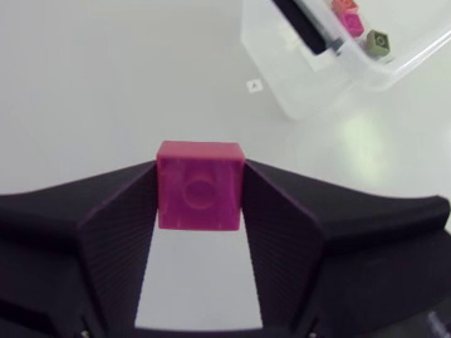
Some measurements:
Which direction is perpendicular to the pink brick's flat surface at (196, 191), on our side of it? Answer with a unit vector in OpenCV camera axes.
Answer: (0.09, 0.34, -0.93)
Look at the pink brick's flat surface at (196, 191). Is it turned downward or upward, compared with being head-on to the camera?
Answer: down
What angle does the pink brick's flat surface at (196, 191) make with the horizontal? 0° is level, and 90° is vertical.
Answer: 29 degrees
